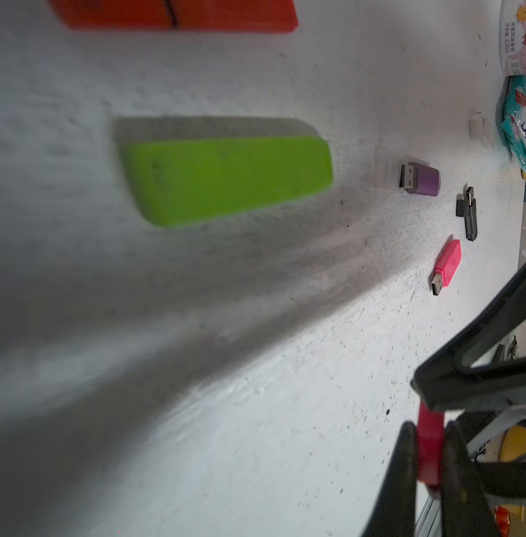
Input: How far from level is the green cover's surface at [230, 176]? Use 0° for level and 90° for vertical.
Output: 2 degrees
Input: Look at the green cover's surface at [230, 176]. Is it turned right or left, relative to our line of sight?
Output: right
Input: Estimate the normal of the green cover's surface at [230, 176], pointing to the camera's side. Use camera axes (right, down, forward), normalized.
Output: (0.58, 0.17, -0.80)
